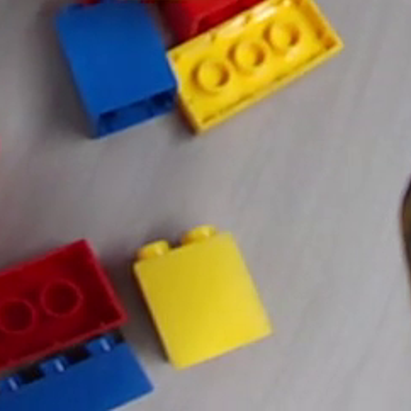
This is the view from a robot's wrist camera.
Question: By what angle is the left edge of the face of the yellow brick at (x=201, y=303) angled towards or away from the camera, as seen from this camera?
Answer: 6° towards

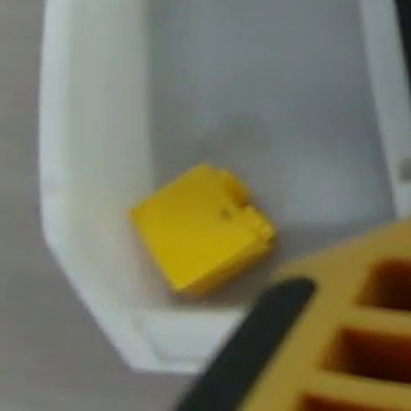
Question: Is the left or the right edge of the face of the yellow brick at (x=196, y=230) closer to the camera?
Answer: right

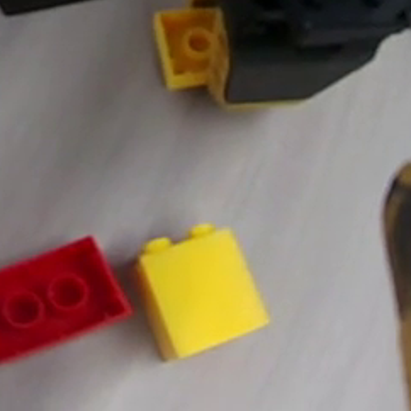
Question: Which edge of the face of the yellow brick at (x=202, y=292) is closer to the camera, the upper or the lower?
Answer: lower

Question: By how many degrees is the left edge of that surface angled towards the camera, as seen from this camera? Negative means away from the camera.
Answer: 10

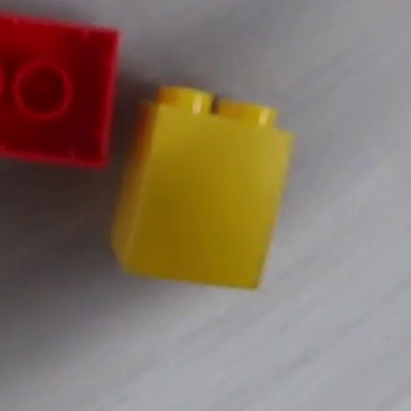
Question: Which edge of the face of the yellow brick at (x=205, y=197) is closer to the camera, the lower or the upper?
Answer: upper

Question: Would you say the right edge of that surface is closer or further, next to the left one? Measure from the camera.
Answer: further

